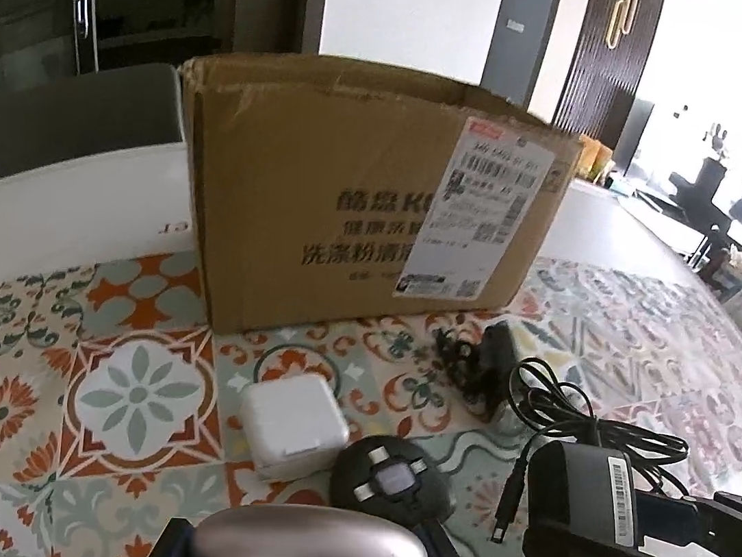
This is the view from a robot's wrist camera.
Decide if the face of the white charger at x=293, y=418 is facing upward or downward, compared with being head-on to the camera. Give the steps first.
Normal (right, down, forward): x=0.22, y=-0.78, z=-0.58
Result: Up
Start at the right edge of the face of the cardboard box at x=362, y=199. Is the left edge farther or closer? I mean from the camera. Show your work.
Normal (right, down, forward): x=0.34, y=0.63, z=-0.70
Result: Closer
